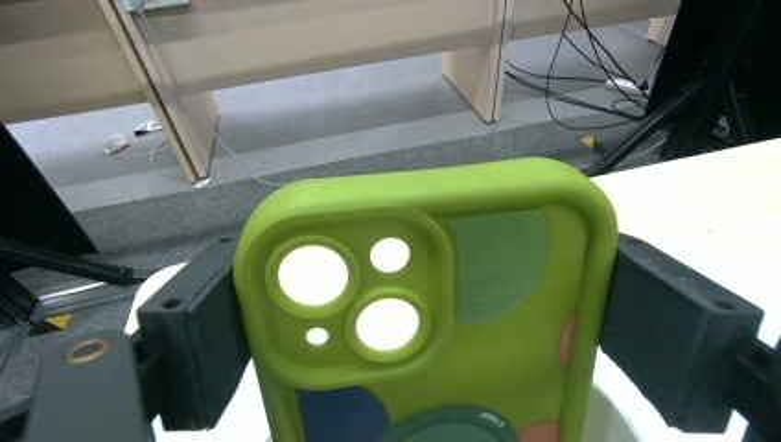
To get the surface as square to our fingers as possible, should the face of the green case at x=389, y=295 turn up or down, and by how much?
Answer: turn it up by 2°
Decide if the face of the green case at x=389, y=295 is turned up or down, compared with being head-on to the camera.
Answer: down
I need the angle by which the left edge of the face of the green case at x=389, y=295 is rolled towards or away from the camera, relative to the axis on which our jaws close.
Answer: towards by 4°
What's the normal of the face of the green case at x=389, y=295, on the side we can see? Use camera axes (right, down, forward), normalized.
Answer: (0.08, 0.34, -0.94)
